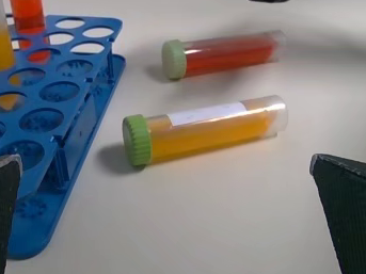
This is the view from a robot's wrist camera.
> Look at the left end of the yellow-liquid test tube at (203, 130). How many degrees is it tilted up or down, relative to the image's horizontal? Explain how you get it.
Ends: left (124, 146); right (287, 113)
Result: Down by 11 deg
